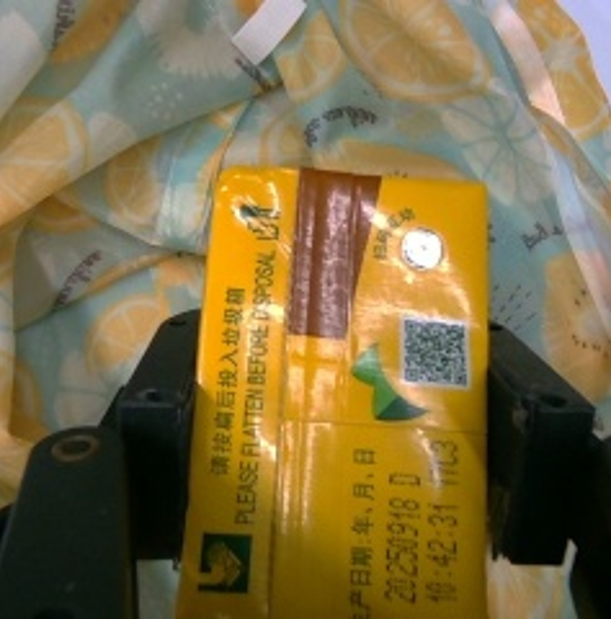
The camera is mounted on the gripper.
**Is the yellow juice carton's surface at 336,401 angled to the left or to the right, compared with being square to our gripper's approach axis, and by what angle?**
3 degrees to the right

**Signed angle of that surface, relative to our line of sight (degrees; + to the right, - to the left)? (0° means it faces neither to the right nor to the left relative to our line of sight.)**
9

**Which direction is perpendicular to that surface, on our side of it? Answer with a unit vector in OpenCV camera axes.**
x=0.10, y=-0.22, z=-0.97

